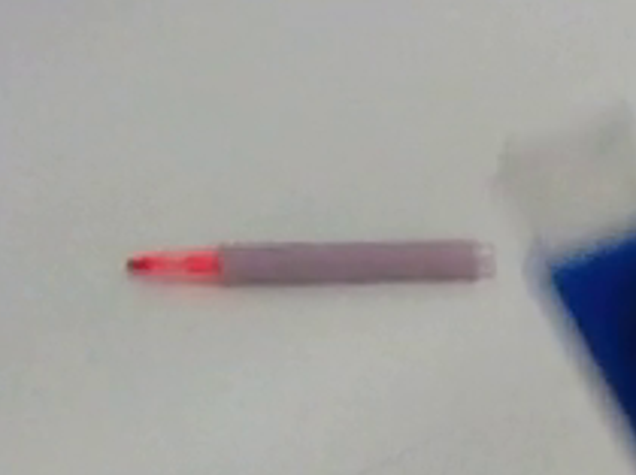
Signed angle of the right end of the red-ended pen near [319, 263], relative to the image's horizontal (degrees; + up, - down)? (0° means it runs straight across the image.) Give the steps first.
Ends: right [492, 258]; left [128, 268]
Result: 2

